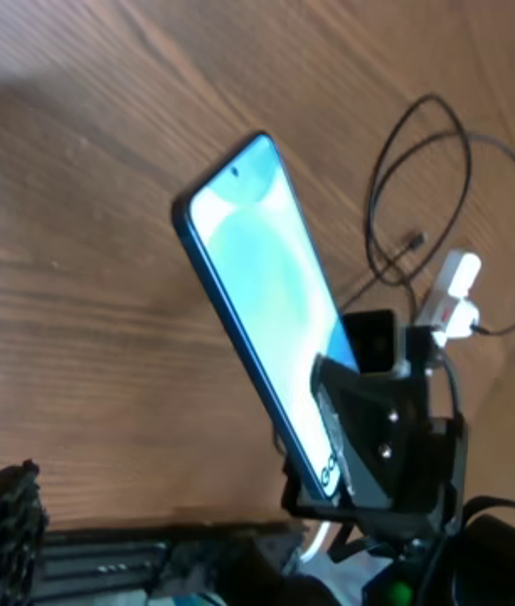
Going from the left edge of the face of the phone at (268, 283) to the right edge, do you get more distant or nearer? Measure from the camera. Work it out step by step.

Normal (right, down, forward): x=0.82, y=-0.07, z=-0.57
Result: More distant

